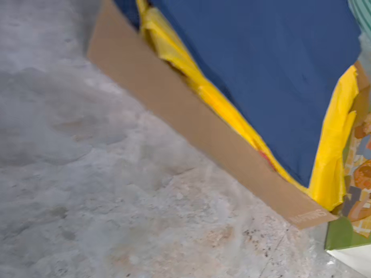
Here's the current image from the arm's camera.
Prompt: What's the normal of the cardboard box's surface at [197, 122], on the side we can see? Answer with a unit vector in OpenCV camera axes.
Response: [-0.52, 0.73, -0.44]

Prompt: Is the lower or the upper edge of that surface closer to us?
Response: Upper.

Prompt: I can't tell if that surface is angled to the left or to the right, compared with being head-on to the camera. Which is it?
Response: Left.

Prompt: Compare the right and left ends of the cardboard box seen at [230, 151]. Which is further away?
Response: Right.

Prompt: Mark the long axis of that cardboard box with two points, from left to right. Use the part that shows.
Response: [84, 24] and [323, 233]

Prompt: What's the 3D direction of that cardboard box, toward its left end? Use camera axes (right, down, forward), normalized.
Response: [-0.78, -0.61, -0.11]

